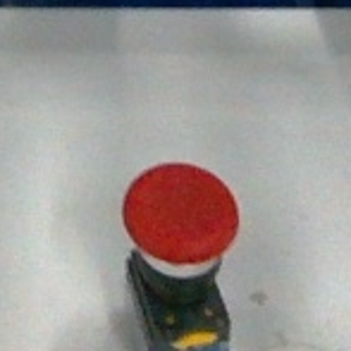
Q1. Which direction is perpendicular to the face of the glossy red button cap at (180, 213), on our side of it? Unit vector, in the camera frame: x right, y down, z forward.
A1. [0.09, -0.57, -0.82]

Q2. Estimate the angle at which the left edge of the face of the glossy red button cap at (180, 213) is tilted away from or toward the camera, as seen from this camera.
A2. 7° toward

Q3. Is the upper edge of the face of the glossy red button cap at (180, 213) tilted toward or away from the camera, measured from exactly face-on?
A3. away

